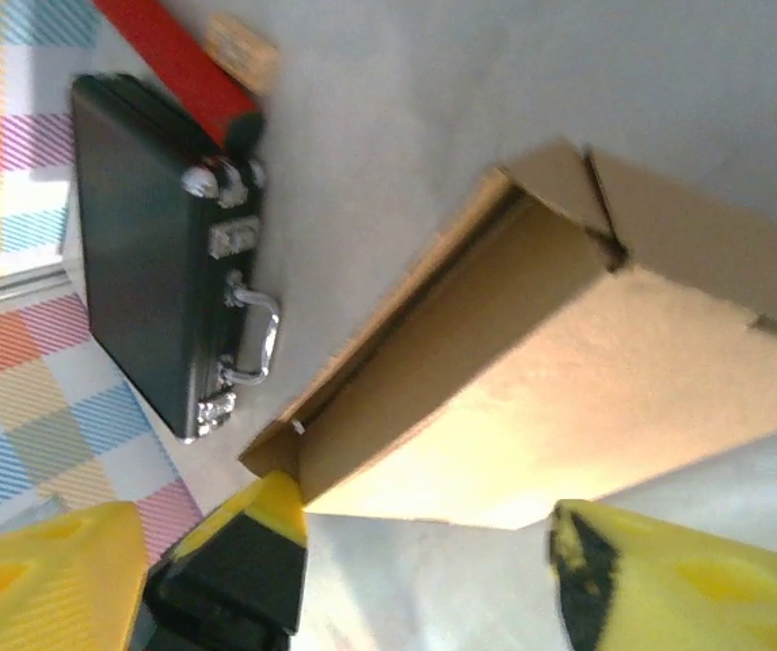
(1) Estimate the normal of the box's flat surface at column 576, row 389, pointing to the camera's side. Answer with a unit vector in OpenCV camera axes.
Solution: x=0.06, y=0.81, z=-0.59
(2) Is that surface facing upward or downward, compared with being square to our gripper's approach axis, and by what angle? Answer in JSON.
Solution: {"direction": "down", "degrees": 28}
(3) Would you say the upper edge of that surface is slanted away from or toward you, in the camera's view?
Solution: toward
